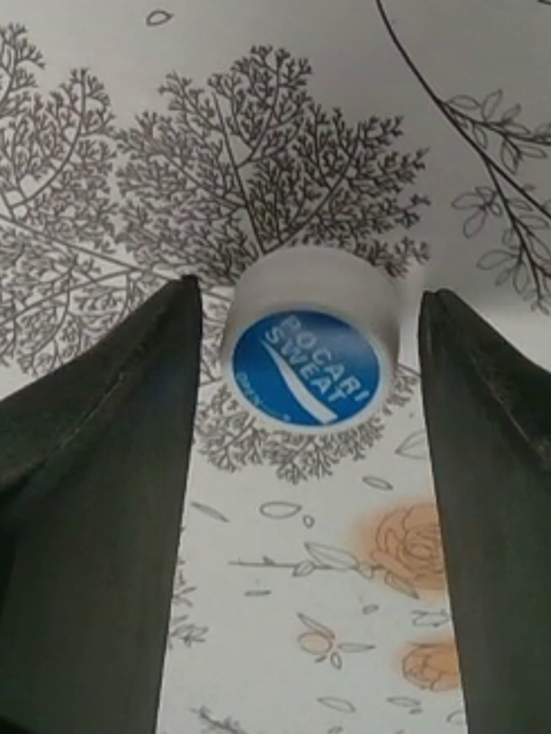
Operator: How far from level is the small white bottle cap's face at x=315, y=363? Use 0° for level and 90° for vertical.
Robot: 5 deg.
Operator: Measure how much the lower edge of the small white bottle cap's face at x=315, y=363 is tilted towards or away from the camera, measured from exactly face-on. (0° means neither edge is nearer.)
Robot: 40 deg away from the camera.
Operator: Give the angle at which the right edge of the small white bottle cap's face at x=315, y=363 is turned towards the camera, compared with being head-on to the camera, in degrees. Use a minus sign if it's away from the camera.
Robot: 2
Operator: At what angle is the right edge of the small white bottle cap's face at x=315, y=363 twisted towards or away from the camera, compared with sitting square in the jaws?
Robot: 1 deg towards the camera.
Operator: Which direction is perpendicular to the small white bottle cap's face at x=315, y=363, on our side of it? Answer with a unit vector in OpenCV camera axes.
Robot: [-0.06, 0.65, -0.76]
